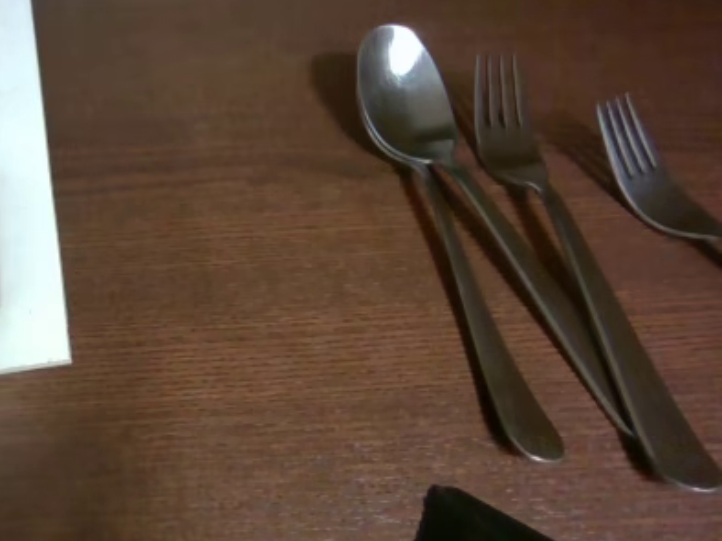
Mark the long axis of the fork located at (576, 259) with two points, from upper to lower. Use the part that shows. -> (472, 61) and (701, 491)
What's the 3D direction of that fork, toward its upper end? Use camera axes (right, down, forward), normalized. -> x=-0.23, y=-0.83, z=0.50
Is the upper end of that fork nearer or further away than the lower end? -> Further away.
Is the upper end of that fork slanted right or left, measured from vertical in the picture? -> Left.
